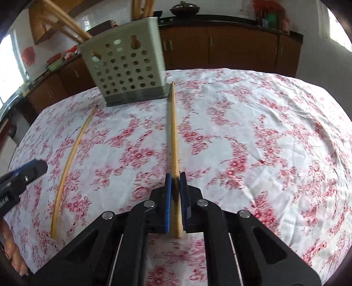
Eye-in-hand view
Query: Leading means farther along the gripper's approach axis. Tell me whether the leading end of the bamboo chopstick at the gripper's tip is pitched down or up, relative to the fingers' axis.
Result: up
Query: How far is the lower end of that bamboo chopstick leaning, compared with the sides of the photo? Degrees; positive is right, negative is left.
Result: 2
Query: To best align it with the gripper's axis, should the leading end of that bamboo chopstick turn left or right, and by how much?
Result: turn it right by 2 degrees
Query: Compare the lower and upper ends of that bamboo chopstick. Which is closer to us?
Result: lower
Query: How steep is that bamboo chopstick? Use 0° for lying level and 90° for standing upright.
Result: 1 degree
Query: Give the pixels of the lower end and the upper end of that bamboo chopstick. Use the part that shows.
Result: (x=177, y=238) and (x=172, y=82)
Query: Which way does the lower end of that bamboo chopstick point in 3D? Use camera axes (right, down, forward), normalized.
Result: x=0.03, y=0.76, z=-0.65
